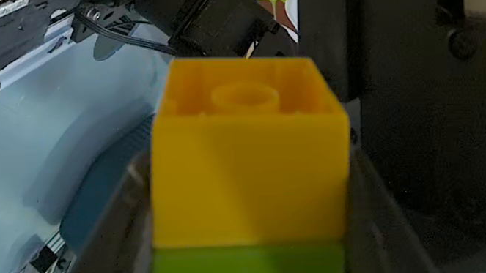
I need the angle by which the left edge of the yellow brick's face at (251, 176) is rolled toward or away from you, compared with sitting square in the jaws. Toward by 5 degrees.
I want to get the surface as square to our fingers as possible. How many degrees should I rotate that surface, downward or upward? Turn it down by 29 degrees.
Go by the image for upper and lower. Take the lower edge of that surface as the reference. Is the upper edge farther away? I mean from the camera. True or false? False.
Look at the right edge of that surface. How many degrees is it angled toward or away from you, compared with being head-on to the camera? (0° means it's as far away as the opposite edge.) Away by 5 degrees.
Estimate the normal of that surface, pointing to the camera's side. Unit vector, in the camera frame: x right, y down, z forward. x=0.06, y=0.38, z=-0.92
